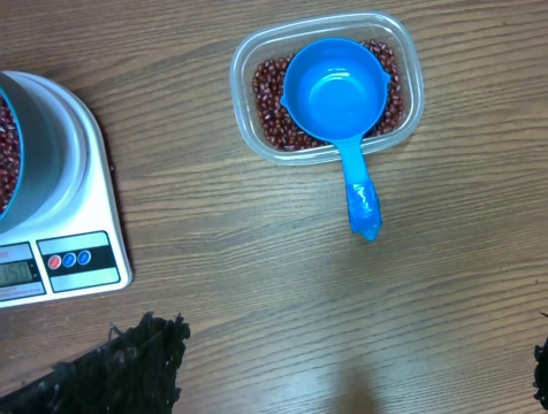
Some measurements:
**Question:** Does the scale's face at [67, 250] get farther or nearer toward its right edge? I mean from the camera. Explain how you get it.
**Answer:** Normal (right, down, forward): x=-0.17, y=0.17, z=-0.97
Result: Nearer.

